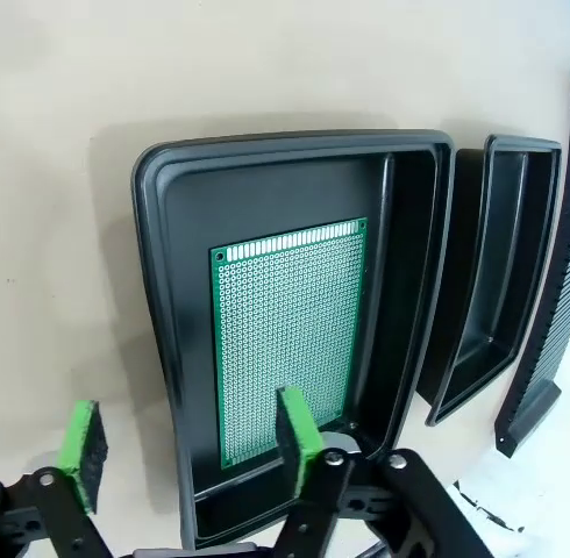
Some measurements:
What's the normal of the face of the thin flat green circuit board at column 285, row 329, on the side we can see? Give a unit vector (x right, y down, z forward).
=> (0.59, 0.35, -0.73)
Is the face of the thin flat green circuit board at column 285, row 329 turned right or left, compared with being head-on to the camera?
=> right
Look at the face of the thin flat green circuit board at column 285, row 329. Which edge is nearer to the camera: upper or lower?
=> upper
